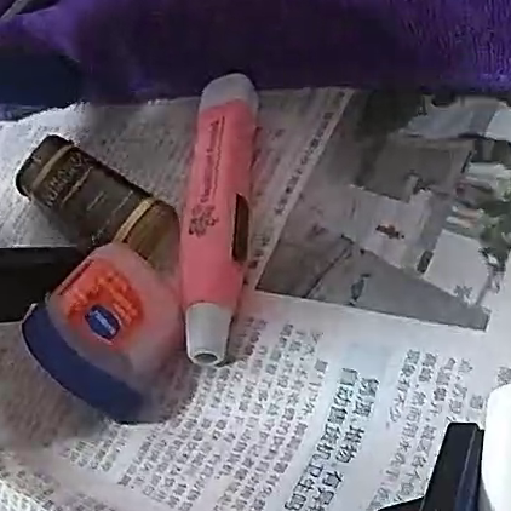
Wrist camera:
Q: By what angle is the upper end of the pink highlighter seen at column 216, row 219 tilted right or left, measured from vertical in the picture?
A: Right by 5°
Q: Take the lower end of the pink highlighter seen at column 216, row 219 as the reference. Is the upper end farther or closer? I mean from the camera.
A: Farther
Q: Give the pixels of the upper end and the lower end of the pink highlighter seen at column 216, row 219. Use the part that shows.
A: column 233, row 73 and column 208, row 366
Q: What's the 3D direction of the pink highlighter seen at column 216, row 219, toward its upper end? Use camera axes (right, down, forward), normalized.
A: x=0.03, y=-0.83, z=0.56
